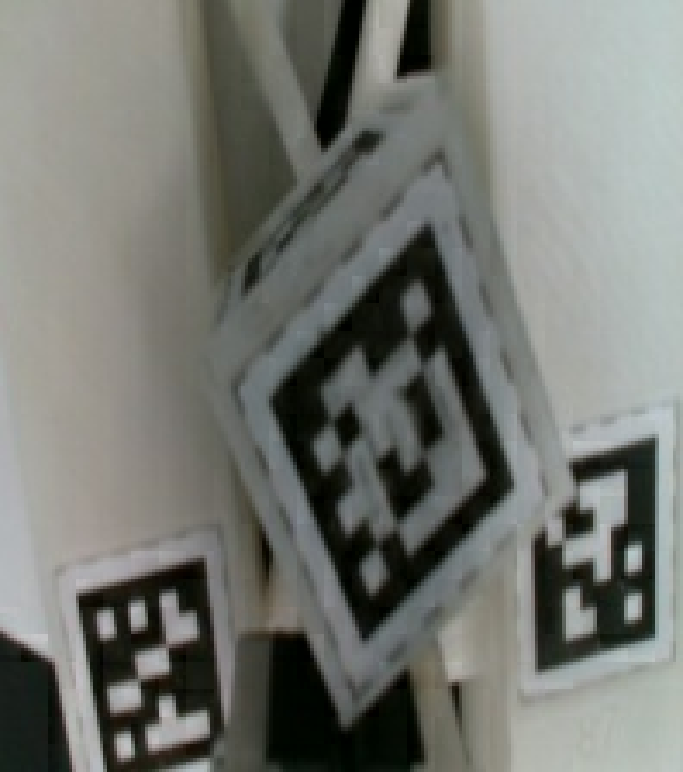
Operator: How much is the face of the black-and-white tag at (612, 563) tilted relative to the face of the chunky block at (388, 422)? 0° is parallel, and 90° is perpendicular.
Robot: 1°
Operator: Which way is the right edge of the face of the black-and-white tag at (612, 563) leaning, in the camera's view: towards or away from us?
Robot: away from us
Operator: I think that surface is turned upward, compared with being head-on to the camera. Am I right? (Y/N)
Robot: N
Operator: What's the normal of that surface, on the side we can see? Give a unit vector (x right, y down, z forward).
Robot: [0.08, 0.24, -0.97]
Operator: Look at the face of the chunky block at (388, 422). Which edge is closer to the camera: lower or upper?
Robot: the upper edge
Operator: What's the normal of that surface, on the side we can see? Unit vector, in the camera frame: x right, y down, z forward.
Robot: [0.11, 0.24, -0.96]
